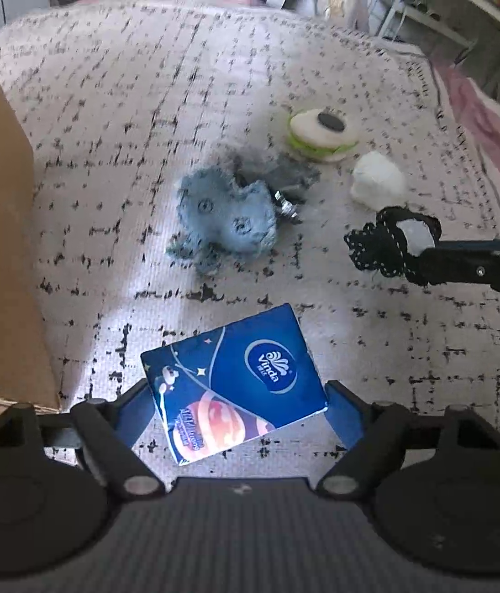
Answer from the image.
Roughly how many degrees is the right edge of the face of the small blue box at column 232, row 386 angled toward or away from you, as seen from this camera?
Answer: Away from me by 1 degree.
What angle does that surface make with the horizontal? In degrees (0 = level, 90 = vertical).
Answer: 8 degrees.
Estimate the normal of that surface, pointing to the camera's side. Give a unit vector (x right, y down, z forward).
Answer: x=0.07, y=-0.30, z=-0.95
